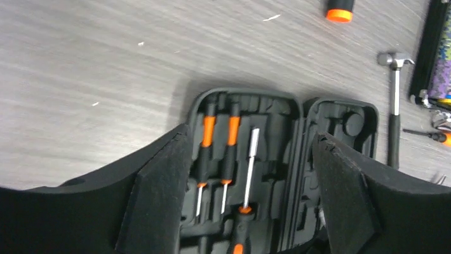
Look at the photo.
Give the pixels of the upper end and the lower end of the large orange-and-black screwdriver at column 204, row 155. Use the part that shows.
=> column 212, row 99 and column 196, row 216
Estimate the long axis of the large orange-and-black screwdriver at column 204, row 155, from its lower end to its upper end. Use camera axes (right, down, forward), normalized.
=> x=0.13, y=-0.97, z=-0.19
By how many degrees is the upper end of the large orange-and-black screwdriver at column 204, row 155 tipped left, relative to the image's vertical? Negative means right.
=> -8
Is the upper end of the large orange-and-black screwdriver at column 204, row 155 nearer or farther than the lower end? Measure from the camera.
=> Nearer.
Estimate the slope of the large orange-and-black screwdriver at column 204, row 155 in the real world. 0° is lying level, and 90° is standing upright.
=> 1 degree.
